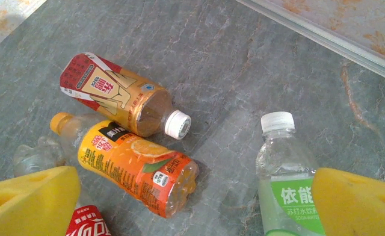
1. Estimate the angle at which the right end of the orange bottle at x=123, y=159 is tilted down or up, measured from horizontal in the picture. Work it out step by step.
Ends: right x=189, y=199; left x=54, y=115
Result: down by 32°
